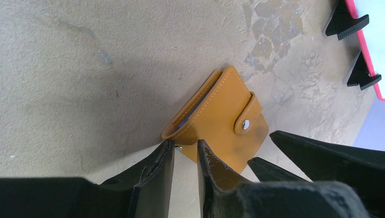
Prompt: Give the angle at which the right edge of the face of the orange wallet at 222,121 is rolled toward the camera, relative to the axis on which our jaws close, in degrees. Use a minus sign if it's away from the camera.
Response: -36

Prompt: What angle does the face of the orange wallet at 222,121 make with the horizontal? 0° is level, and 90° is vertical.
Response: 5 degrees.

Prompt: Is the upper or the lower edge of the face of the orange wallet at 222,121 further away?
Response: The lower edge.

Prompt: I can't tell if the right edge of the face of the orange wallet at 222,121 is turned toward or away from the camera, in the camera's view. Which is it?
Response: Away from the camera.

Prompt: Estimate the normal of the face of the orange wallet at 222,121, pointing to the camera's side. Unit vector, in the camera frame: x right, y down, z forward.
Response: [0.57, 0.27, -0.77]

